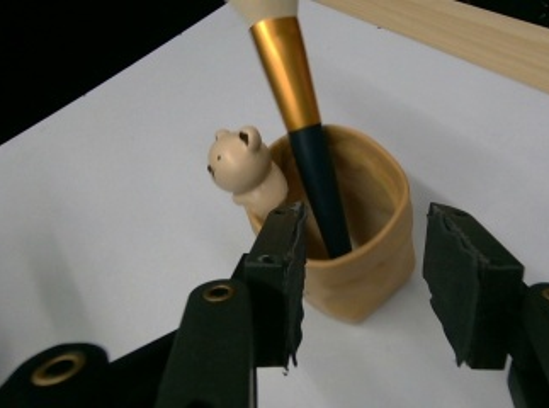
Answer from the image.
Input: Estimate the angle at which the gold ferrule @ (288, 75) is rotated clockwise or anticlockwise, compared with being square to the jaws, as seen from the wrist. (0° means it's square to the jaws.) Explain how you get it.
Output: Ends: upper (271, 18); lower (304, 127)
Axis, lower to upper (right, down, forward): (-0.30, -0.95, -0.12)
Fingers: (0.13, -0.29, 0.95)
Result: 17° anticlockwise
